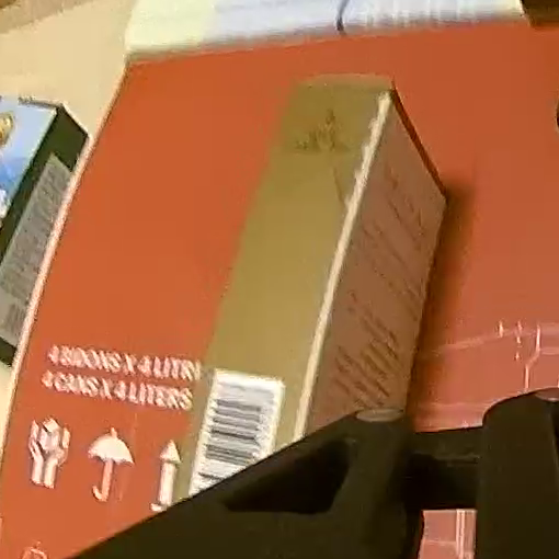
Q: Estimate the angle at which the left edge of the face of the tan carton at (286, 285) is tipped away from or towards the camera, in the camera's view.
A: 29° away from the camera
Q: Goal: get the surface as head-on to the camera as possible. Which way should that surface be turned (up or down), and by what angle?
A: turn it 29° down
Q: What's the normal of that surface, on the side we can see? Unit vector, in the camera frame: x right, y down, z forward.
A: x=-0.44, y=-0.45, z=-0.78
